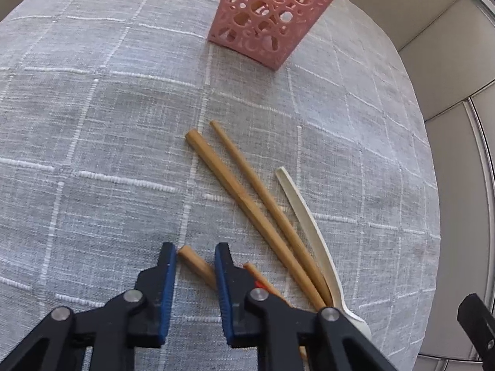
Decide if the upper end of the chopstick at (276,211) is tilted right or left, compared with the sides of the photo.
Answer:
Left.
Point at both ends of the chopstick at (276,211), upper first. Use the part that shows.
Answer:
(211,121) and (332,305)
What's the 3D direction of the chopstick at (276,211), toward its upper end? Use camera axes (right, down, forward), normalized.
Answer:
(-0.57, -0.82, -0.05)
